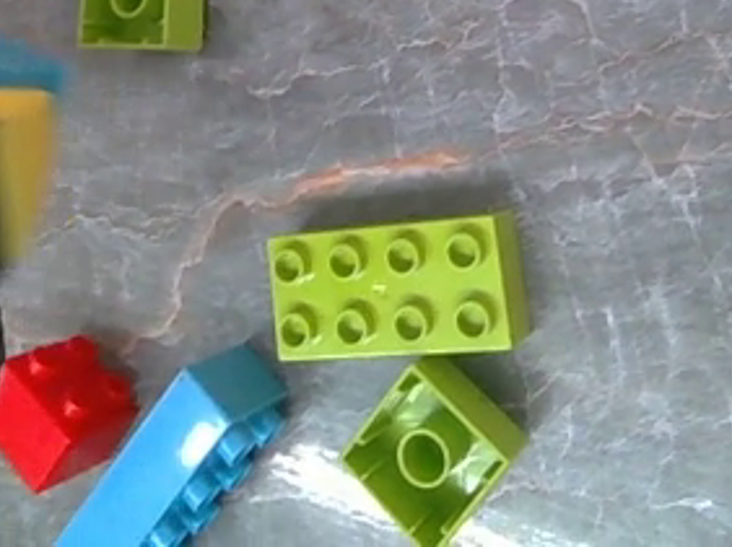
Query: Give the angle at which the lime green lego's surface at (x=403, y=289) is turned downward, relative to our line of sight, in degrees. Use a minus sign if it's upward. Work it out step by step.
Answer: Normal (right, down, forward): x=-0.39, y=0.09, z=-0.92
Result: 6
